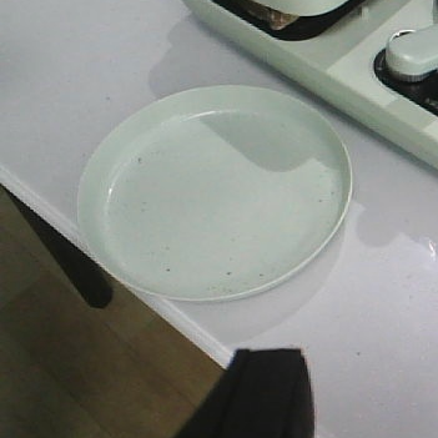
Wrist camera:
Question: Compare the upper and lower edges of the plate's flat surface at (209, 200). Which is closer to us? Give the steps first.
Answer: Normal (right, down, forward): (-0.20, -0.56, -0.80)
Result: the lower edge

